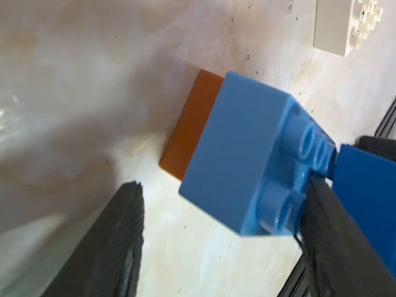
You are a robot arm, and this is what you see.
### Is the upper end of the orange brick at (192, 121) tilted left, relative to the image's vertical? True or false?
False

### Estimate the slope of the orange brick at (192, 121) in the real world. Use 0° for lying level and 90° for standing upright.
1 degree

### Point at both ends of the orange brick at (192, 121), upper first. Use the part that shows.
(214, 72) and (168, 174)

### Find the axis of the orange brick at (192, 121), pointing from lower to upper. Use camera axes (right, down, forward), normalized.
(0.44, -0.90, -0.04)

